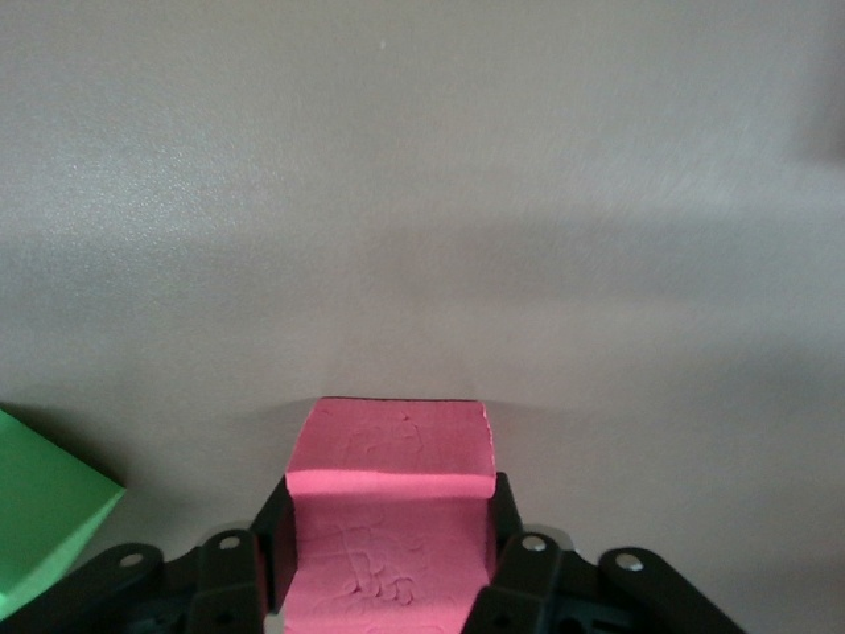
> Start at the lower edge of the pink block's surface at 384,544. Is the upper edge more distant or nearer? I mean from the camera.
nearer
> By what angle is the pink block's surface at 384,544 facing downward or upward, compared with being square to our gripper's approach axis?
0°
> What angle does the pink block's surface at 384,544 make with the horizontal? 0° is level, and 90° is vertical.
6°
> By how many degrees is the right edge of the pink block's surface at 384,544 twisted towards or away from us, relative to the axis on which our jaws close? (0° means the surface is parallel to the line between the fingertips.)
1° towards
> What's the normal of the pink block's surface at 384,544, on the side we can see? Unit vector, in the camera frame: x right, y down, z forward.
[-0.03, 0.07, -1.00]
